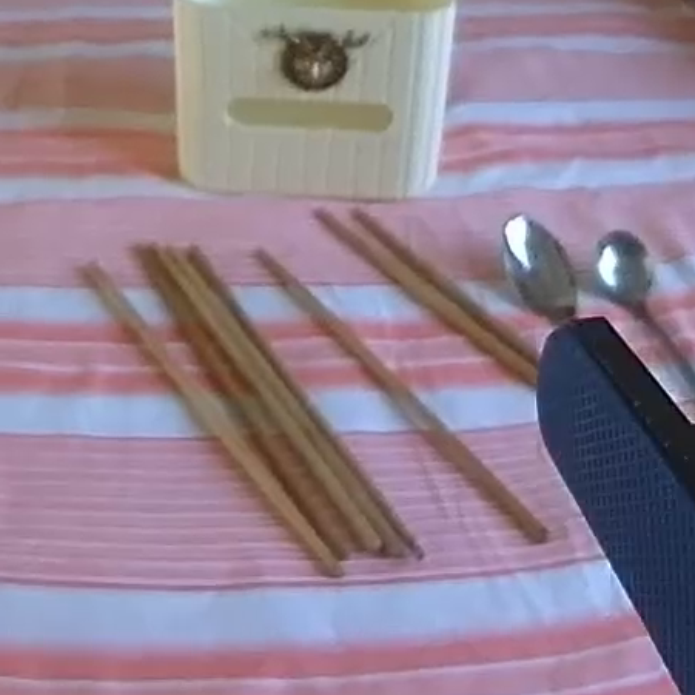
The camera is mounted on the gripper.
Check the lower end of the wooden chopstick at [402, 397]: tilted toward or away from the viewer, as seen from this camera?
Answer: toward
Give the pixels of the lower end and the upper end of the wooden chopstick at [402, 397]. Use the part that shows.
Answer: [546, 541] and [258, 249]
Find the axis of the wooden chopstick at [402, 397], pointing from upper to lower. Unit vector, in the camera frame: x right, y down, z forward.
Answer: [0.57, 0.59, -0.56]
